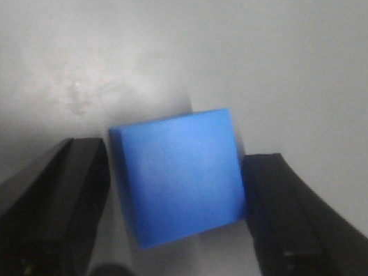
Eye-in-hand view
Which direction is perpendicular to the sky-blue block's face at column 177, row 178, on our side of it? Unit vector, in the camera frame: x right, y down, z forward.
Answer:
(0.31, 0.00, -0.95)
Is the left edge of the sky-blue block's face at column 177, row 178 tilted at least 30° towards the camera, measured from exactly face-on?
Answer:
No.
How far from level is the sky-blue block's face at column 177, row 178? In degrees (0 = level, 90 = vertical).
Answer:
5°.
